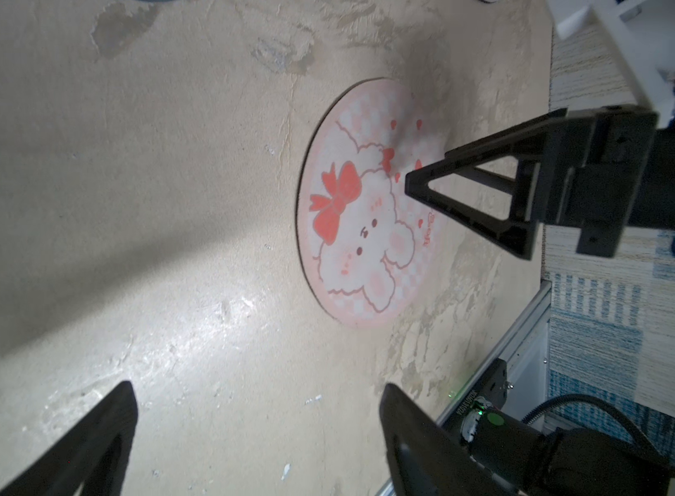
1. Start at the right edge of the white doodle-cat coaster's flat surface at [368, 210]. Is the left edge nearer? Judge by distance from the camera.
Yes.
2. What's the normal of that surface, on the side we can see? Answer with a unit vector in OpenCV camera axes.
x=0.70, y=0.14, z=-0.70
